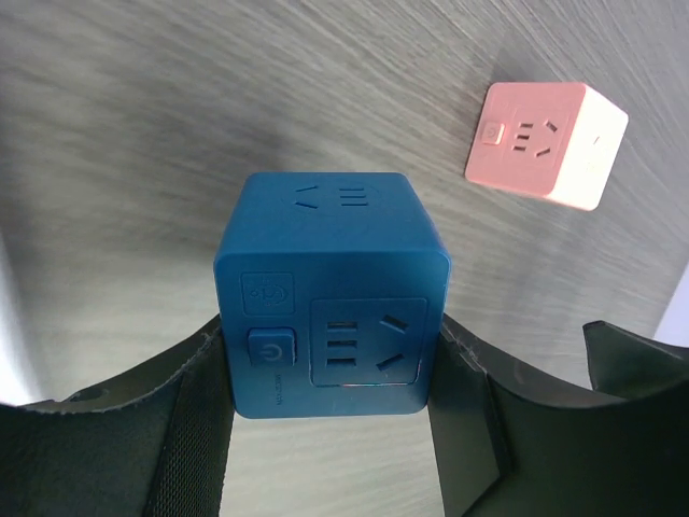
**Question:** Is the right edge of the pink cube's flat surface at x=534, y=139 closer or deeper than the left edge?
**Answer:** Closer.

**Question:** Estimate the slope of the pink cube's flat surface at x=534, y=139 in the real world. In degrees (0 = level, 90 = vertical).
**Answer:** 89°.

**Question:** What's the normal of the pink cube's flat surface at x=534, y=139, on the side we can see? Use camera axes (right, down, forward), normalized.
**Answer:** x=-0.79, y=-0.01, z=-0.61

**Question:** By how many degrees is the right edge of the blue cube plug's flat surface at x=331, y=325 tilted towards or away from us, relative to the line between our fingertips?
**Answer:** 4° away.

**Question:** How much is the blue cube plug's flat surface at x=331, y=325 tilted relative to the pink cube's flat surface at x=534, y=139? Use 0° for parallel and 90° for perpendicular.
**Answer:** 62°.

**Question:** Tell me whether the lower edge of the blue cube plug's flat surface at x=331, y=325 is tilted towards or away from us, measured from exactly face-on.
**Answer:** Away.

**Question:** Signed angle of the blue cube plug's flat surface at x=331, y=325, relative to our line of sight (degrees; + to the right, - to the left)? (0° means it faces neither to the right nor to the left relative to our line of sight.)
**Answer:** 4

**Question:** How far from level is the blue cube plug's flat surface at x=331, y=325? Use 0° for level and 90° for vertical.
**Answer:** 33°.

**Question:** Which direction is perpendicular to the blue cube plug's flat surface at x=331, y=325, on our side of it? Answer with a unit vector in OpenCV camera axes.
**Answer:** x=0.08, y=0.46, z=-0.88

